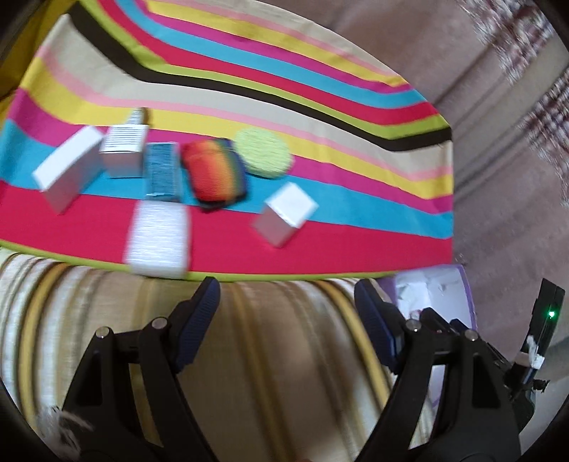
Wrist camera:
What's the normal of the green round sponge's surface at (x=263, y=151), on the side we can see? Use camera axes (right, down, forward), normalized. x=0.41, y=-0.42, z=-0.81
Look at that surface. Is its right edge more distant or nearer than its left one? more distant
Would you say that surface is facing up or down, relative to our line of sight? up
